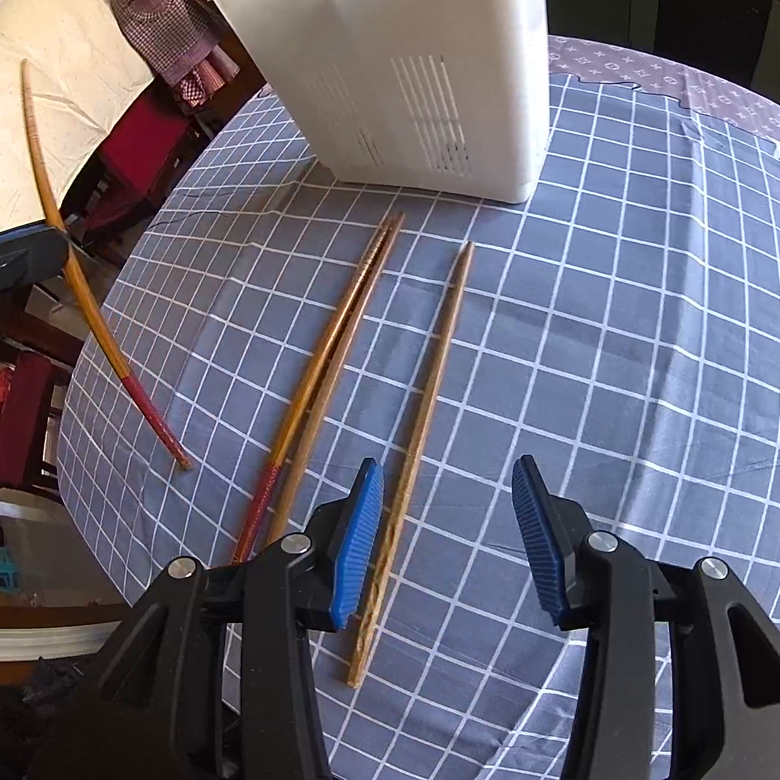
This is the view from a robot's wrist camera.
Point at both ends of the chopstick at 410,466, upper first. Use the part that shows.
472,242 and 351,687
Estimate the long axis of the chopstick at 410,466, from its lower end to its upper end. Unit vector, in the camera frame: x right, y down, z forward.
(0.28, -0.94, 0.17)
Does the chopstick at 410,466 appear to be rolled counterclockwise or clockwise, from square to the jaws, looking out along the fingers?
clockwise
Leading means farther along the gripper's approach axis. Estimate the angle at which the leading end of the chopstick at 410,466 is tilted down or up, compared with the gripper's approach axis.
61 degrees up
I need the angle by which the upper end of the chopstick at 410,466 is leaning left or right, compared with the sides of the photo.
15 degrees right
